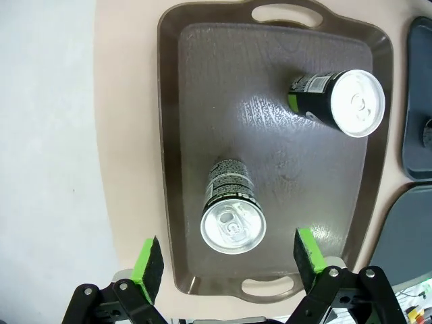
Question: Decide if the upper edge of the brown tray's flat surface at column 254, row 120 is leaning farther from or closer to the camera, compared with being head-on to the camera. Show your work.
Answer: Normal (right, down, forward): [0.01, 0.31, -0.95]
Result: Closer.

